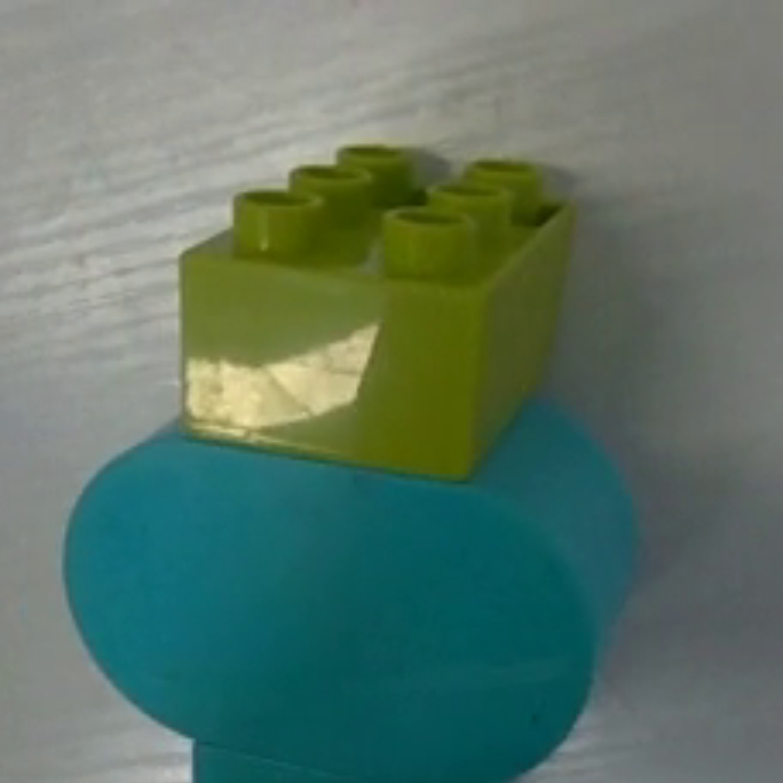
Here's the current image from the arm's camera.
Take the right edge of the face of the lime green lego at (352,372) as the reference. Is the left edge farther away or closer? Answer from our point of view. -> farther away
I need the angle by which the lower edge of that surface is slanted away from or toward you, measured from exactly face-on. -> 12° away
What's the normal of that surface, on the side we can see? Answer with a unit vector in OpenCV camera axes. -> [-0.28, 0.21, -0.94]
